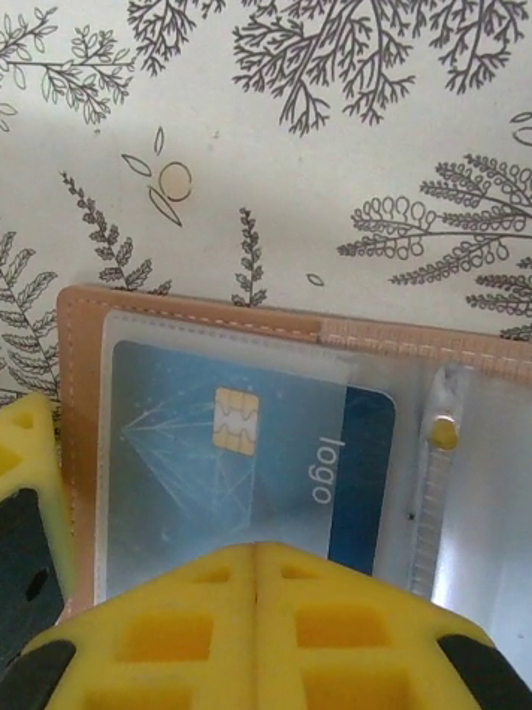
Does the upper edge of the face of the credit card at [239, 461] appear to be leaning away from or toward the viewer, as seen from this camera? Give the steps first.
Normal (right, down, forward): x=-0.42, y=0.15, z=-0.90
Result: toward
